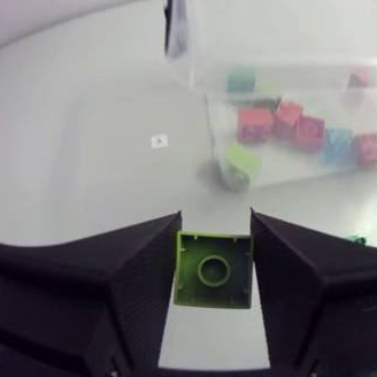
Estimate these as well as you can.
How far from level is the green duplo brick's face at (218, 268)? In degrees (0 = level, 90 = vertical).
14 deg
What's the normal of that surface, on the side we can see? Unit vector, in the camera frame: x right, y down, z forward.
(-0.12, -0.16, -0.98)
